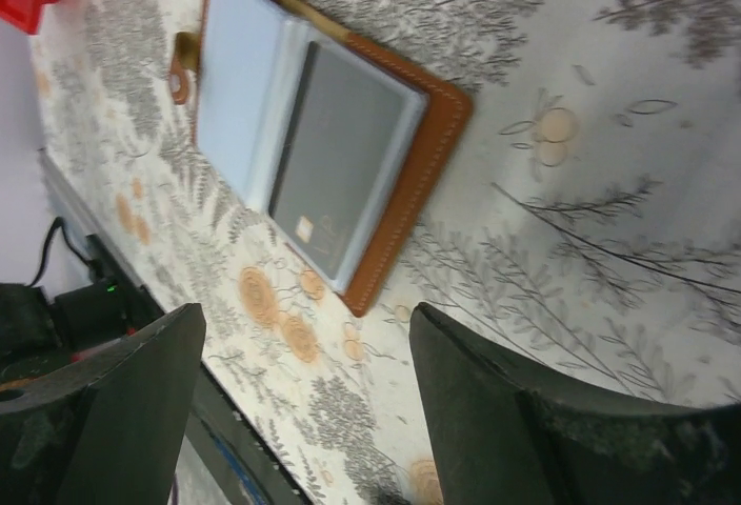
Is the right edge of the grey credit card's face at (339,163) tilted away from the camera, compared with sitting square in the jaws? no
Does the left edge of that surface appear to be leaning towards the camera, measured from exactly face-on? no
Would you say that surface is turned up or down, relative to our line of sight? down
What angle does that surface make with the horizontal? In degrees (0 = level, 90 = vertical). 1 deg
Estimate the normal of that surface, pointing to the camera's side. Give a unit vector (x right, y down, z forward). x=-0.65, y=0.26, z=-0.71
